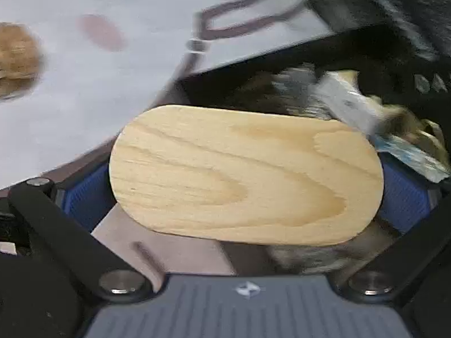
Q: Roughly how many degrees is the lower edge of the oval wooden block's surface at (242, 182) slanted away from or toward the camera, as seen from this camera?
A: 6° toward
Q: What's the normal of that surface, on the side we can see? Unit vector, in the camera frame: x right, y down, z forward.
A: [-0.02, -0.14, -0.99]
